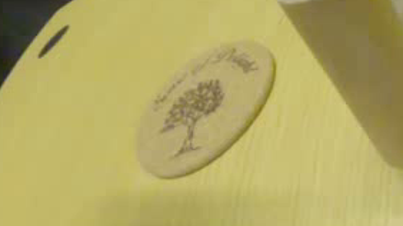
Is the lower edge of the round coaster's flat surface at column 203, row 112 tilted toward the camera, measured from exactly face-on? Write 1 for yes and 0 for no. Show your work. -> Normal (right, down, forward): x=-0.61, y=-0.50, z=-0.62
Result: 1
